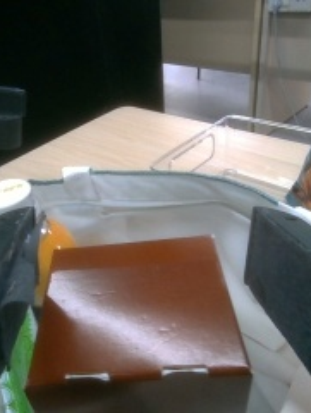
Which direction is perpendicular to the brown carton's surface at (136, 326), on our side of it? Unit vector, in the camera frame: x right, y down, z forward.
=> [-0.06, -0.80, -0.59]
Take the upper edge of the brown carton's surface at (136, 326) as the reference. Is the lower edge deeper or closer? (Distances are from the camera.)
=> Closer.
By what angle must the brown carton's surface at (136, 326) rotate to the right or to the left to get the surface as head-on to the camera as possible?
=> Turn it 6 degrees right.
